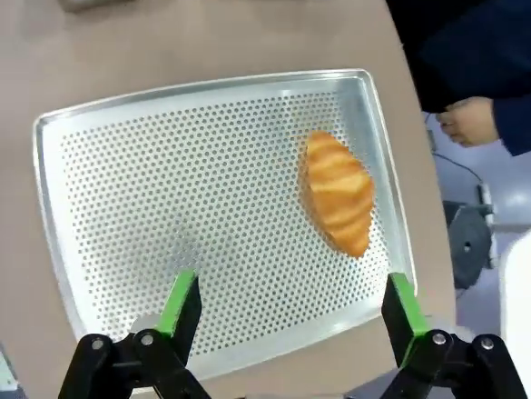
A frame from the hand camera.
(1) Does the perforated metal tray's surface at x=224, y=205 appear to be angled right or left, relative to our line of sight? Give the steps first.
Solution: Normal (right, down, forward): (0.26, -0.05, -0.96)
Result: right
